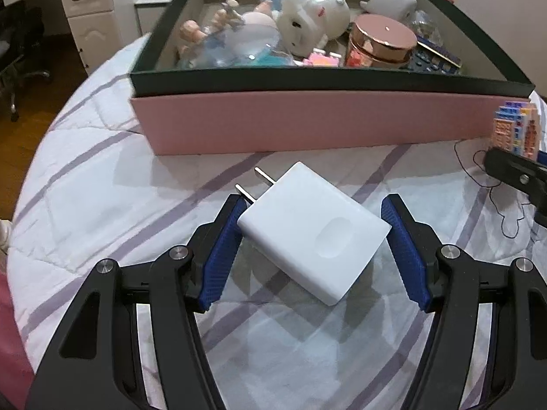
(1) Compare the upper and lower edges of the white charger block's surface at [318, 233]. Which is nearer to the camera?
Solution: lower
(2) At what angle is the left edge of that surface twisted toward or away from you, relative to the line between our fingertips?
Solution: toward by 9°
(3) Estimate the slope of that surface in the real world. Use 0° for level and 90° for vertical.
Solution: 4°
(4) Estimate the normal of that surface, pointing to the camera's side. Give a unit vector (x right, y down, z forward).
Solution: [0.05, -0.37, -0.93]
